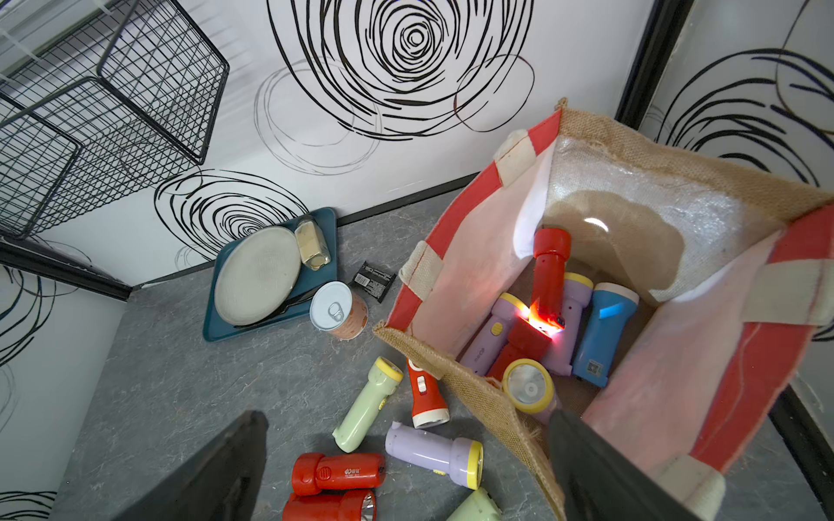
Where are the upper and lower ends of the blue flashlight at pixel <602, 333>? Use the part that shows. <619, 285> and <586, 381>
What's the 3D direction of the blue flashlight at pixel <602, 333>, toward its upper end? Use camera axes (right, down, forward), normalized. (0.44, -0.88, 0.16)
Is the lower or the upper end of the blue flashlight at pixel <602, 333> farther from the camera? The upper end.
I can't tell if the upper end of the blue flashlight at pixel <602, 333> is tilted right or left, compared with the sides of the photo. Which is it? Right.
